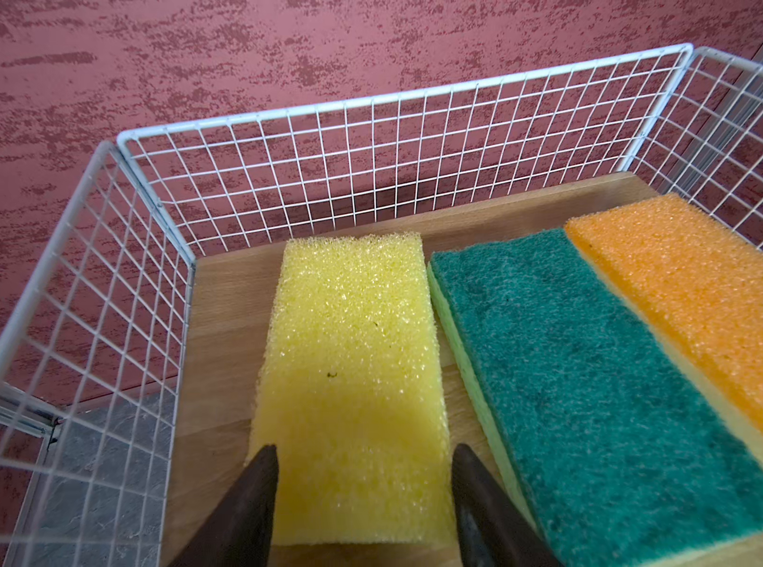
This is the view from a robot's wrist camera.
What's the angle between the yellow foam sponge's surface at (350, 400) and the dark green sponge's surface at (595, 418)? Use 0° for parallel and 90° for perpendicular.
2°
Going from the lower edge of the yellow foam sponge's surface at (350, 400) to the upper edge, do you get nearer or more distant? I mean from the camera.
more distant
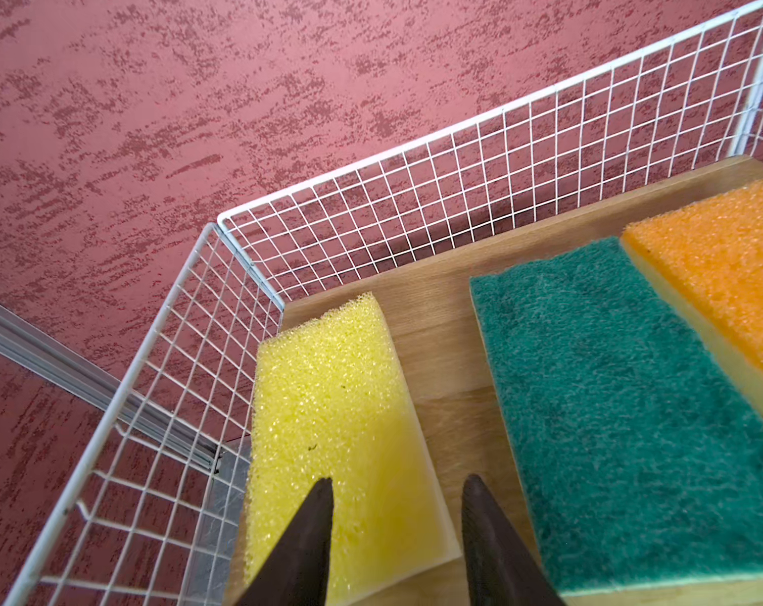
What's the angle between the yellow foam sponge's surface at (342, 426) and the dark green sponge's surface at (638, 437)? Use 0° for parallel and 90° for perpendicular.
1°
